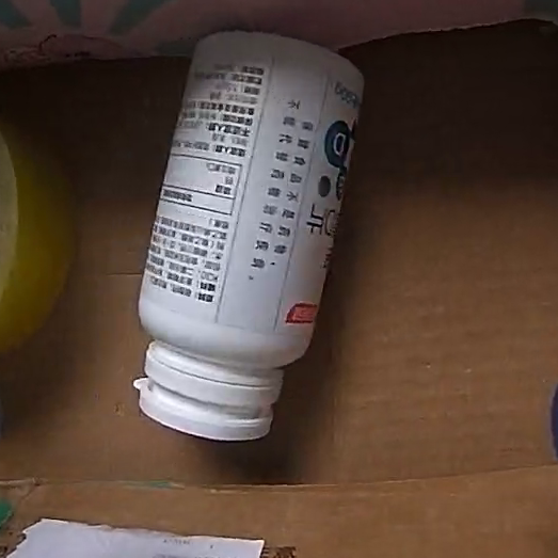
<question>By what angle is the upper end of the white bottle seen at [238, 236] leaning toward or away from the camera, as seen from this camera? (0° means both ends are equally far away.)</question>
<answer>toward the camera by 1°</answer>
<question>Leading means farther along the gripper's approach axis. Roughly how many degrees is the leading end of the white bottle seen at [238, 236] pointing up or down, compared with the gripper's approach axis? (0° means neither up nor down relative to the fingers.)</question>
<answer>up by 72°</answer>
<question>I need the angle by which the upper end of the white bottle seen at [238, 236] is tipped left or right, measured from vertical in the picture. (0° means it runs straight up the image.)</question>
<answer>right by 10°</answer>
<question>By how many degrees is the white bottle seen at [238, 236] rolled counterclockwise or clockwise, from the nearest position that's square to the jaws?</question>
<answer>clockwise by 11°</answer>
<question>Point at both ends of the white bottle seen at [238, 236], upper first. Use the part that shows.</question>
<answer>[275, 35] and [203, 437]</answer>
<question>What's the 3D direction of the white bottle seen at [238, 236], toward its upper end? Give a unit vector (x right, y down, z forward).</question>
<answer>(0.18, -0.98, -0.07)</answer>
